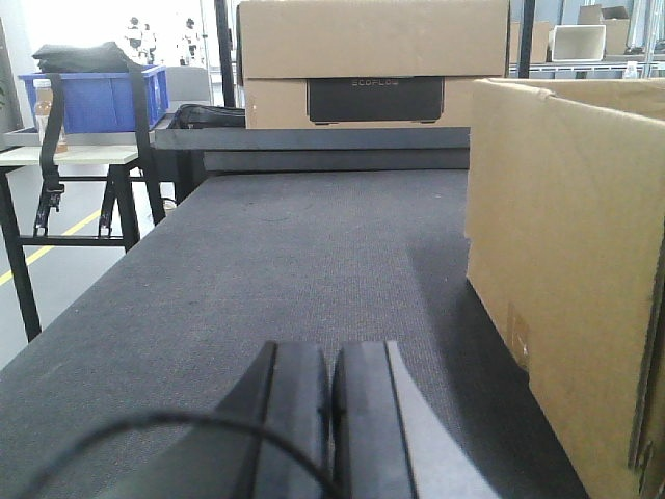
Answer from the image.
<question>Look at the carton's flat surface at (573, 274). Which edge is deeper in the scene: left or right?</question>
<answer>Left</answer>
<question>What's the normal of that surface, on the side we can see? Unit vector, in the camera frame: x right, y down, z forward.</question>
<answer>[-1.00, 0.06, 0.04]</answer>
